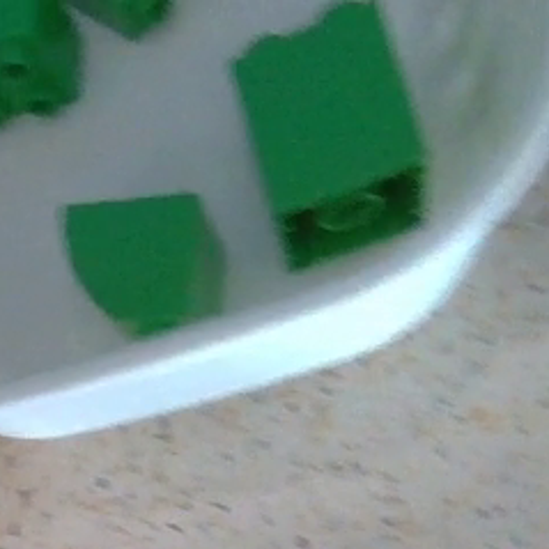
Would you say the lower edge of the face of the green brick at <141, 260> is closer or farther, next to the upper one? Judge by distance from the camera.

Closer

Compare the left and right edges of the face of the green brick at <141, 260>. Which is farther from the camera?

The left edge

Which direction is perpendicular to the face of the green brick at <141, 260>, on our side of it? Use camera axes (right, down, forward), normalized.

[-0.13, -0.38, -0.91]

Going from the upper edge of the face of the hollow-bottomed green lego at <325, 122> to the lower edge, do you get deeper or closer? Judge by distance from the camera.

Closer

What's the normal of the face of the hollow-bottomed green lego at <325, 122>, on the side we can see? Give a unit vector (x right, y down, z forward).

[-0.16, -0.38, -0.91]

